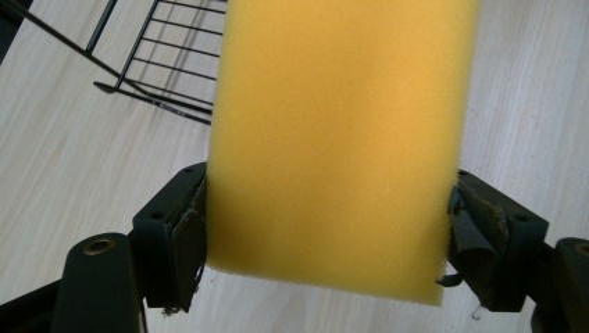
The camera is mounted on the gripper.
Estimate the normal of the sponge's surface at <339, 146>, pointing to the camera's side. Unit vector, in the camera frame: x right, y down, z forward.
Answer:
(-0.10, 0.05, -0.99)
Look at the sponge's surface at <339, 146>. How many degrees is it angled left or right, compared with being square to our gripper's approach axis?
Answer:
6 degrees left
